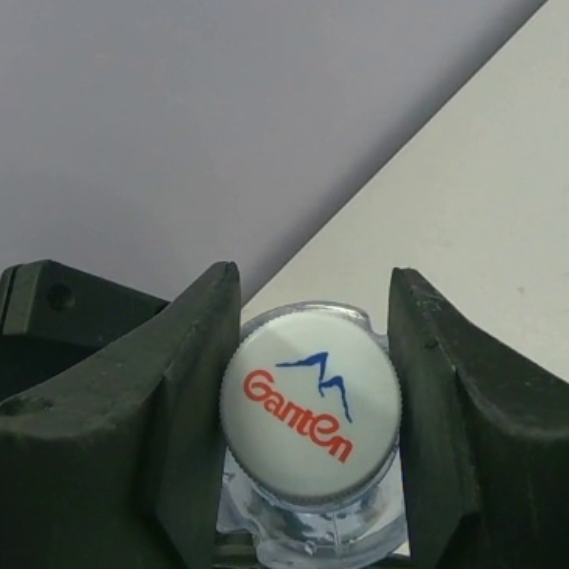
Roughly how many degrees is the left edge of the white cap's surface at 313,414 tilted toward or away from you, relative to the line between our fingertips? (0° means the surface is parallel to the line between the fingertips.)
Away from me by 1°
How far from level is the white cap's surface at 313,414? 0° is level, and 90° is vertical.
27°
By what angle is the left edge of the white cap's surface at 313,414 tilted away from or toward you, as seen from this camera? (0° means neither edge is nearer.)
Away from me by 2°
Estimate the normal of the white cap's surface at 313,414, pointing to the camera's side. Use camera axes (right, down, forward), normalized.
[-0.07, -0.25, -0.97]
